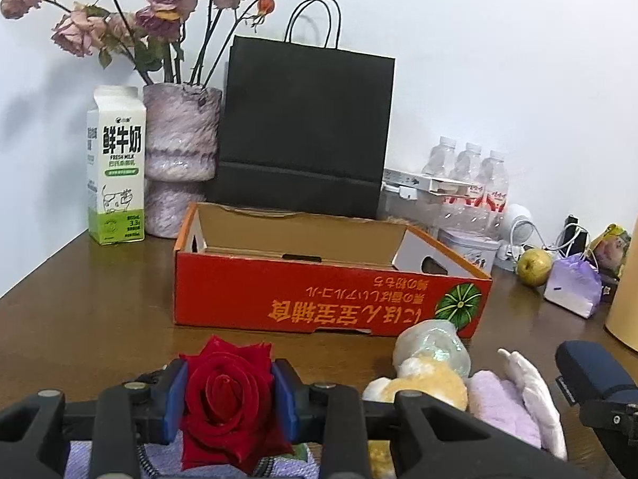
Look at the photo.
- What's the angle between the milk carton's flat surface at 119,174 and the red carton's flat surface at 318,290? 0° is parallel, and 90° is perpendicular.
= 33 degrees
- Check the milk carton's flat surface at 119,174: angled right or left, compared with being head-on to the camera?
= right
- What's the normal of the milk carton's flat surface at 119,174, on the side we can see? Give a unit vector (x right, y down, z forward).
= (0.71, 0.27, -0.65)
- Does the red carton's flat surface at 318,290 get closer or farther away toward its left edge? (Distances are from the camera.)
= closer
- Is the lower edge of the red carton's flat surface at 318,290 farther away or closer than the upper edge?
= farther away
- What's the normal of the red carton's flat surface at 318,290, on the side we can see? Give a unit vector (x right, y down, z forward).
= (0.21, 0.33, -0.92)
